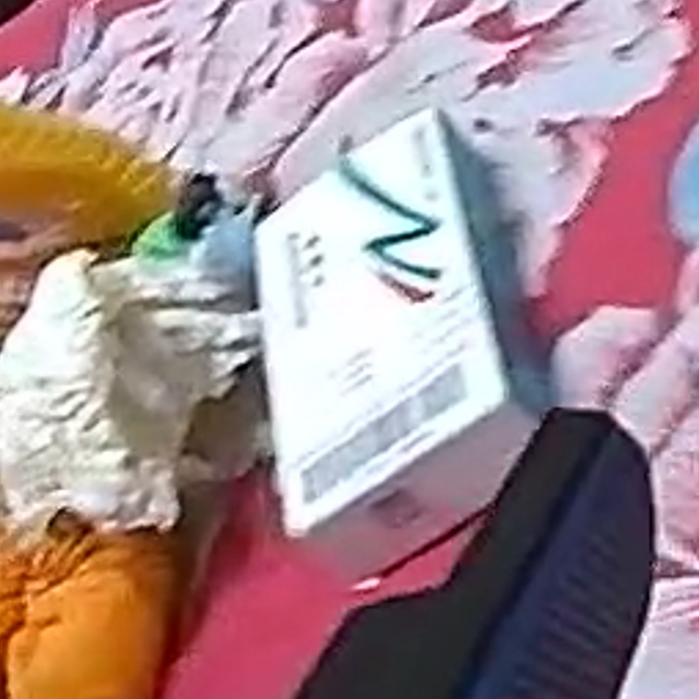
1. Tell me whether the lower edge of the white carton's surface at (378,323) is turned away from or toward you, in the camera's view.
toward
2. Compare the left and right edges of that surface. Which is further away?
left
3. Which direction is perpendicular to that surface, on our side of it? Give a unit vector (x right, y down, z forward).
[-0.62, -0.54, -0.56]
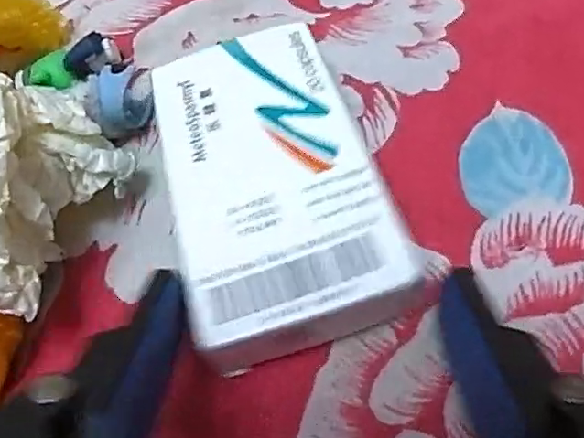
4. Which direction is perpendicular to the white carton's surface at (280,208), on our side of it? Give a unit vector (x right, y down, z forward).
[-0.18, -0.48, -0.86]
